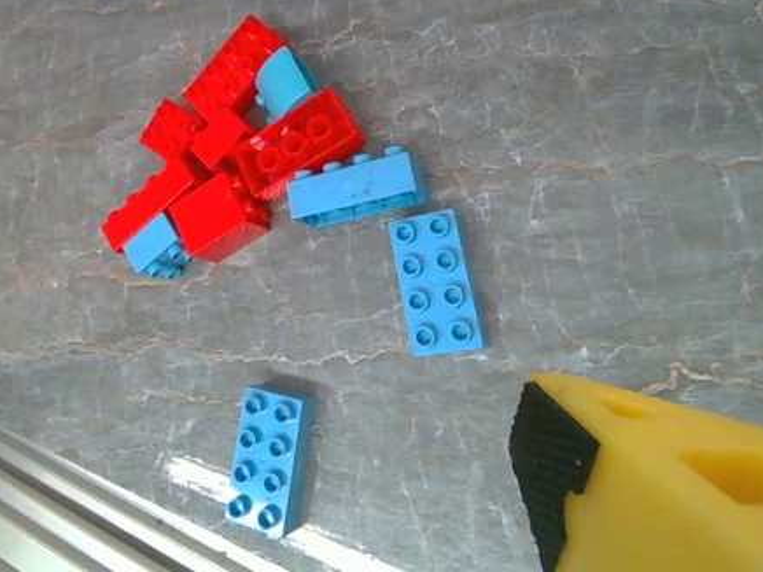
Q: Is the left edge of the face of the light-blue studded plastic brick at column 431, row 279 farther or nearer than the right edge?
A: farther
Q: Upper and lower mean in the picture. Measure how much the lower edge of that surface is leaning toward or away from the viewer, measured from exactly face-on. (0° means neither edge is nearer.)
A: toward the viewer by 4 degrees
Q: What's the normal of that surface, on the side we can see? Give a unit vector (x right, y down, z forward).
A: x=-0.26, y=-0.05, z=-0.96
